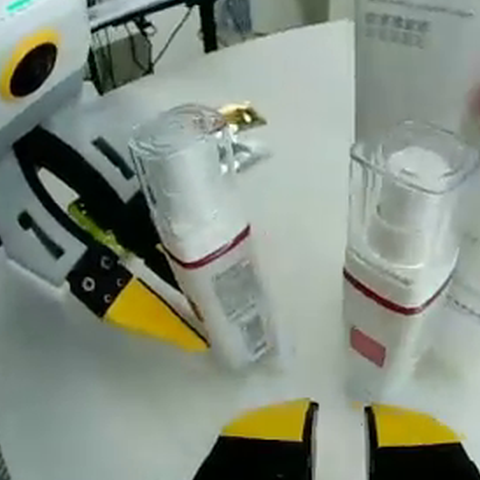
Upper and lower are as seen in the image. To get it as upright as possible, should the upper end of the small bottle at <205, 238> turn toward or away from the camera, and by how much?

Turn it toward the camera by 5°.

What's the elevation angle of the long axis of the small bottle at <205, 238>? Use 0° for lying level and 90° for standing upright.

85°.

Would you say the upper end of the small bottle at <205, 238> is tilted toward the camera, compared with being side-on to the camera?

Yes.

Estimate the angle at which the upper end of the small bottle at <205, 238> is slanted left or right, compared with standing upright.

Left by 1°.

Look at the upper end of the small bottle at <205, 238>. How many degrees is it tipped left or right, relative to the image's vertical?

Left by 20°.

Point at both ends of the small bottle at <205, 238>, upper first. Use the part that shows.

<166, 110> and <256, 363>

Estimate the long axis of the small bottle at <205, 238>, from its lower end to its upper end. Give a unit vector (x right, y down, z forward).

[-0.22, -0.76, -0.61]

